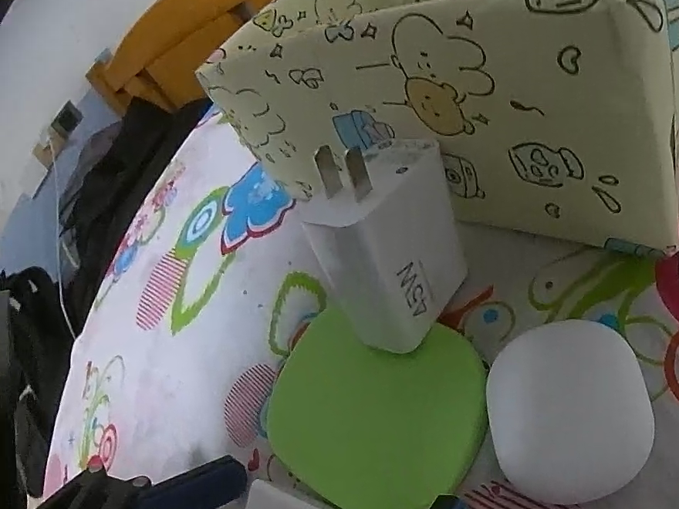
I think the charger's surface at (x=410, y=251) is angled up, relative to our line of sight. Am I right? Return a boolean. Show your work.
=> Normal (right, down, forward): [0.68, 0.18, -0.71]
Result: False
